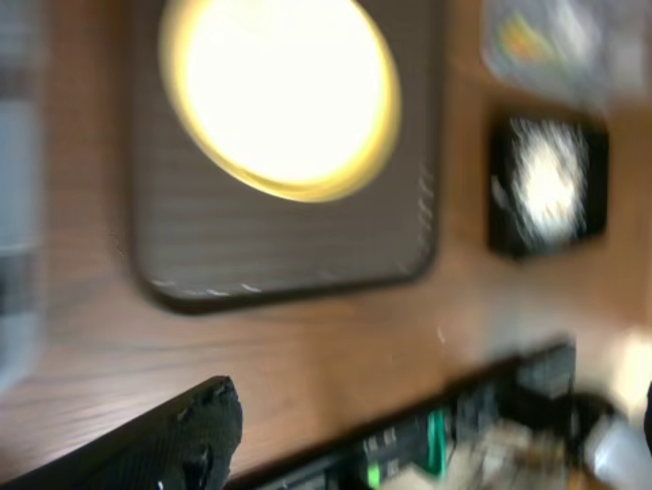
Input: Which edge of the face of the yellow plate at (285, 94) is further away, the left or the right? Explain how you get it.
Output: Normal (right, down, forward): (0.51, 0.08, -0.85)
Result: Right.
